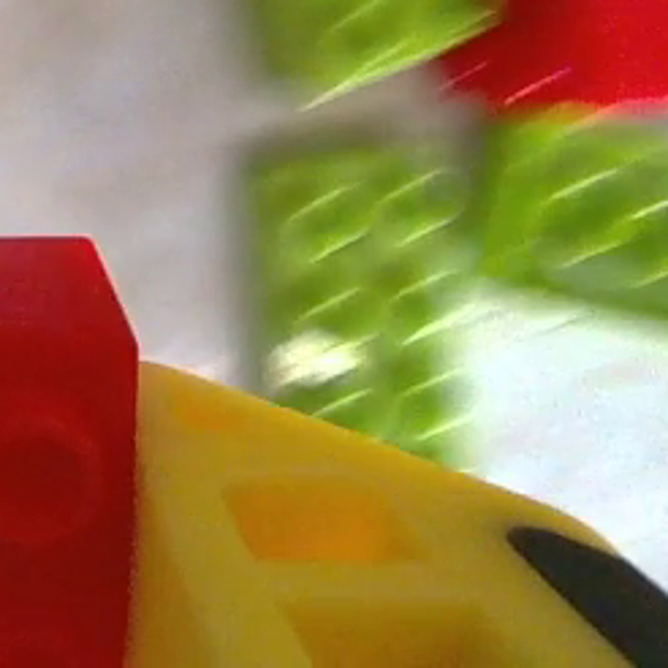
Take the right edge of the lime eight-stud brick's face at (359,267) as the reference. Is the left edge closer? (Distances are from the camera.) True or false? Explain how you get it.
Normal (right, down, forward): (0.40, 0.26, -0.88)
Result: true

